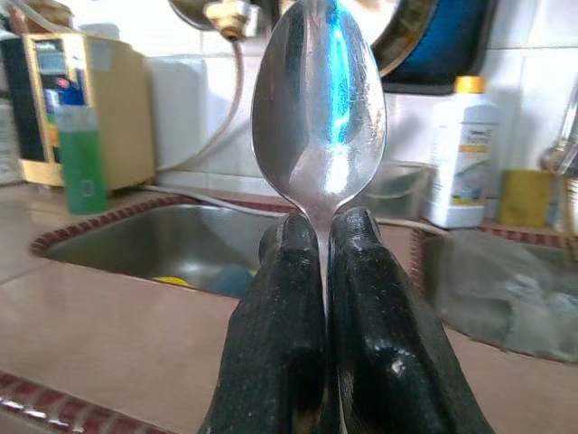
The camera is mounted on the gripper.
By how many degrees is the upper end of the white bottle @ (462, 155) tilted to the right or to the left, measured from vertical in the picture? right by 7 degrees
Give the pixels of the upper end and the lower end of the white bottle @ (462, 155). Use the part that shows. (473, 76) and (453, 229)
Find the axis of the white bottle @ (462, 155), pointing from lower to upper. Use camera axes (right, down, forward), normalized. [0.02, -0.97, -0.26]
